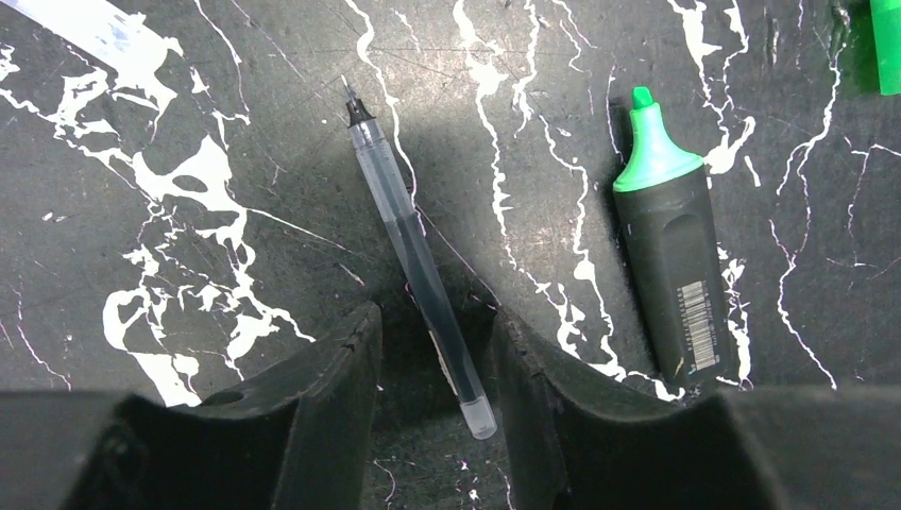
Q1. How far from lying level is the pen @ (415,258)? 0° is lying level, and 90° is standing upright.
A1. 1°

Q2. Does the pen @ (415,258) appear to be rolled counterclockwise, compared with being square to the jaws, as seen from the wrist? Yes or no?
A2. yes

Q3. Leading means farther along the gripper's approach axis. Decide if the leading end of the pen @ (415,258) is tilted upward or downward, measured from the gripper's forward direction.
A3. up

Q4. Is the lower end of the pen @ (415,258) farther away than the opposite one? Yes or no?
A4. yes

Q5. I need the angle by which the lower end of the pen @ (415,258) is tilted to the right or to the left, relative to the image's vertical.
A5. 21° right

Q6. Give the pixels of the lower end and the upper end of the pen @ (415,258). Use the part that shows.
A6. (486,438) and (344,75)

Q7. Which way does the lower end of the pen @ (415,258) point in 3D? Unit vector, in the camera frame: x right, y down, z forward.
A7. (0.33, 0.91, 0.26)

